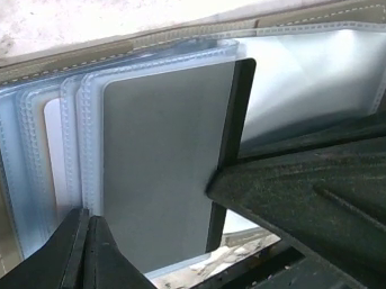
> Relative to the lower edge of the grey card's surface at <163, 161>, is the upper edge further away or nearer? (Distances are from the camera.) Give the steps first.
Normal (right, down, forward): [0.53, 0.49, -0.69]
Result: nearer
